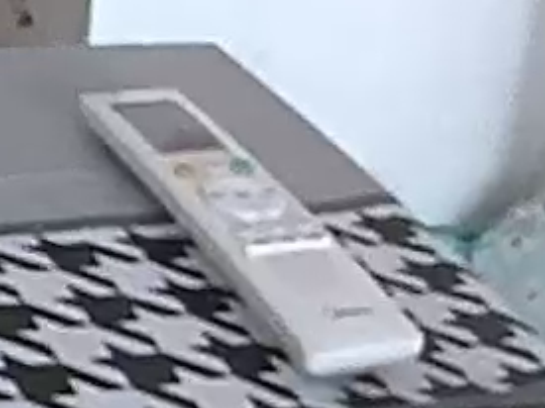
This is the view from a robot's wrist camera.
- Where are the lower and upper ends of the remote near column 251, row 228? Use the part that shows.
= column 390, row 391 and column 102, row 73
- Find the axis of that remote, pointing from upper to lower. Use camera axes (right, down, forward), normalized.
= x=0.49, y=0.47, z=-0.74
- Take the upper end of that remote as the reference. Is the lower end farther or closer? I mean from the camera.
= Closer
